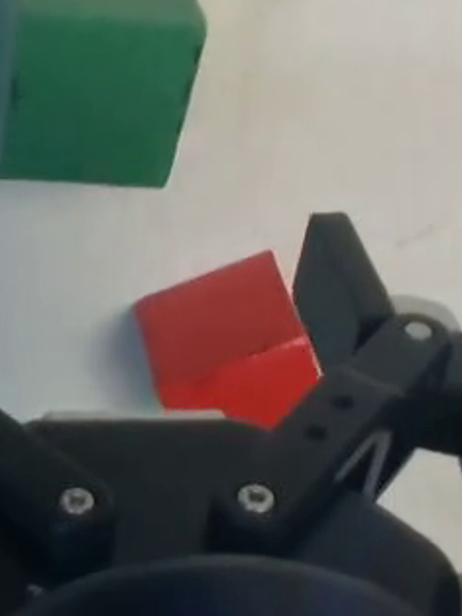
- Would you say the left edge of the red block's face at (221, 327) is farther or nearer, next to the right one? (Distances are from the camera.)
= farther
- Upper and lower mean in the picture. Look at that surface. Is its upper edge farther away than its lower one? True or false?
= true
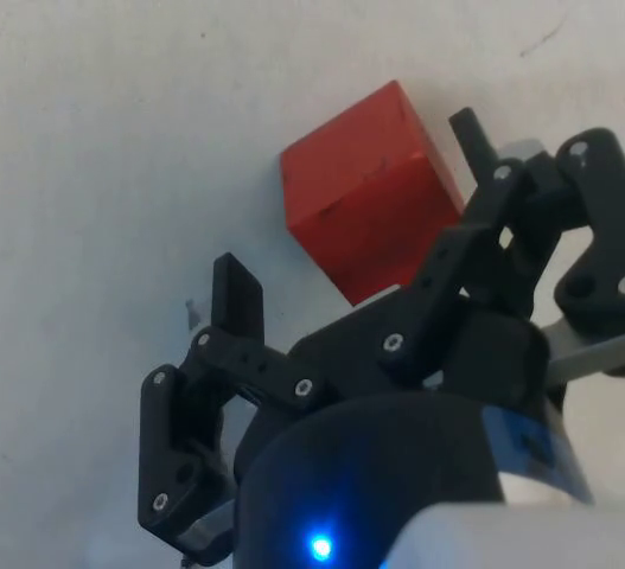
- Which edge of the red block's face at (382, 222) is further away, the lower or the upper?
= lower
